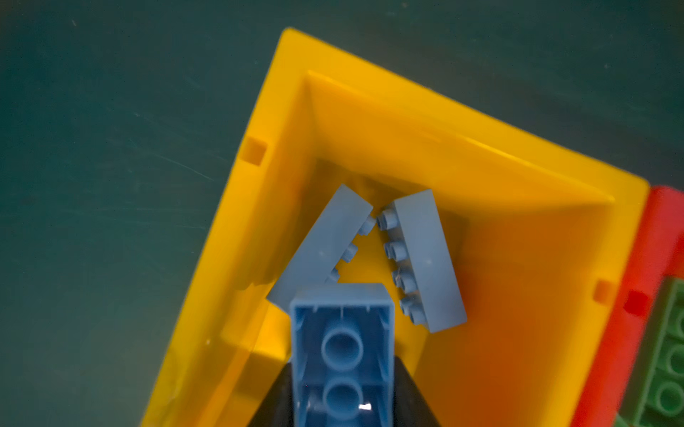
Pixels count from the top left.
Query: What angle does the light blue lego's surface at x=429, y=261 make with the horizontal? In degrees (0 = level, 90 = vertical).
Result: 3°
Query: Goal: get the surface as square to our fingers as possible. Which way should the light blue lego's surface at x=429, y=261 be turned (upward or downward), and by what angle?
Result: turn it down by 28°
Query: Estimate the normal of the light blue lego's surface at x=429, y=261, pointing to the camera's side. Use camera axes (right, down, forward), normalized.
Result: [0.00, -0.09, -1.00]
